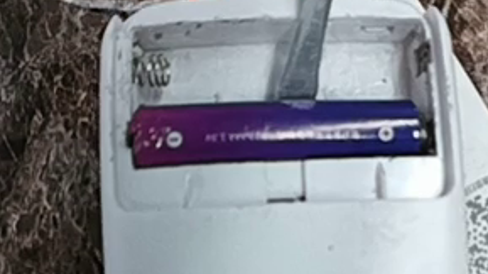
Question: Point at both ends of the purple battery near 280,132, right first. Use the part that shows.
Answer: 432,129 and 129,140

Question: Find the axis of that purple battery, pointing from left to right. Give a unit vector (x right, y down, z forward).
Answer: (1.00, -0.04, 0.00)

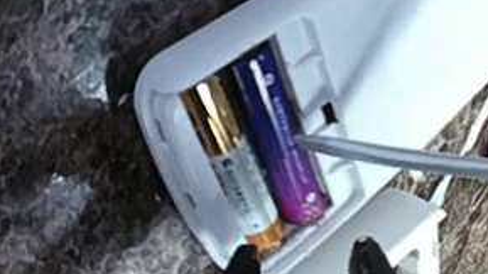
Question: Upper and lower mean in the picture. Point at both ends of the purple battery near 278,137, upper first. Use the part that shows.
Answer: 248,48 and 309,225

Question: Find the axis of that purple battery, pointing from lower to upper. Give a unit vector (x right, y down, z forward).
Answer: (-0.30, -0.81, -0.50)

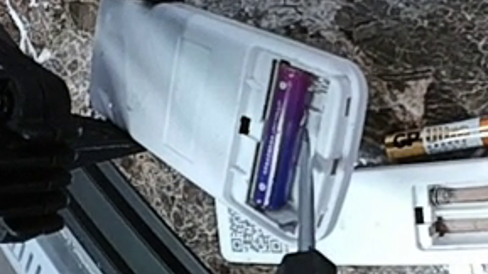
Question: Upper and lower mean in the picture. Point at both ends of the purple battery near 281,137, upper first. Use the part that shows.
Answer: 297,64 and 265,210

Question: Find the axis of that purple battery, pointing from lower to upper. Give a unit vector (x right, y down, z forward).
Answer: (0.19, -0.93, -0.31)

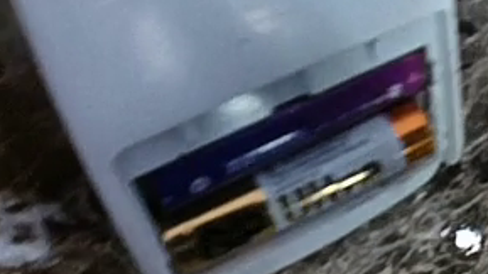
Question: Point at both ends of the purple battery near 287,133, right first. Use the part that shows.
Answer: 430,64 and 144,201

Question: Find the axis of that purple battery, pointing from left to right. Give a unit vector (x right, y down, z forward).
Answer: (0.89, -0.42, 0.16)

